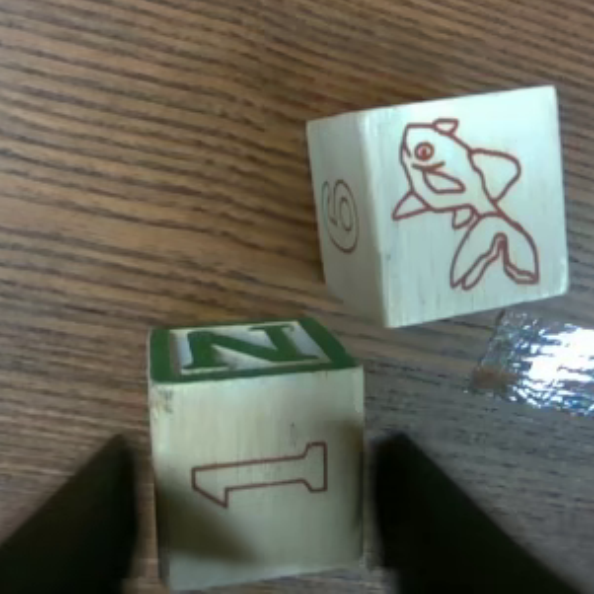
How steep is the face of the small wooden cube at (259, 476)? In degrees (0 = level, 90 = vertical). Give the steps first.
Normal (right, down, forward): [0.20, 0.13, -0.97]
Up: [0.23, 0.19, -0.95]
Result: 4°.

